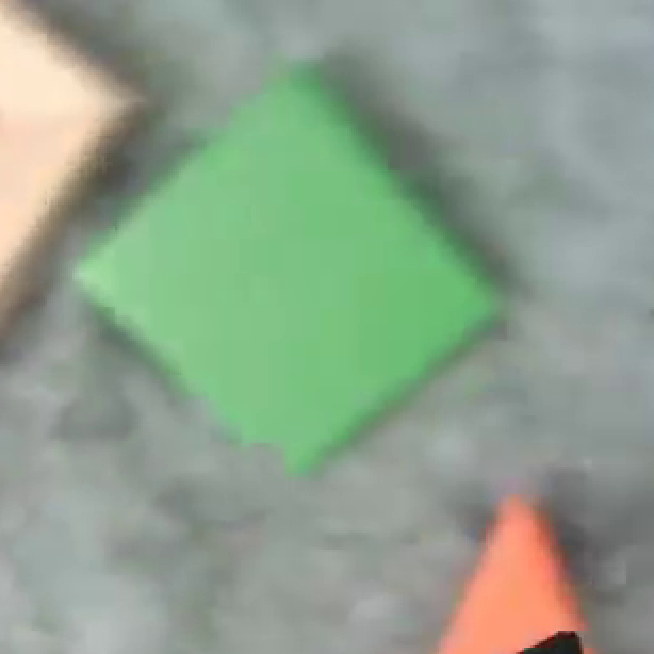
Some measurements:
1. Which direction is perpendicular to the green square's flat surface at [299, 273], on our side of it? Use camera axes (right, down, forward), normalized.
x=-0.23, y=0.18, z=-0.96
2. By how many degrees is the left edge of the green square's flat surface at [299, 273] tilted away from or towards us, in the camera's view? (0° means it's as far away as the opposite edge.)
15° away from us.
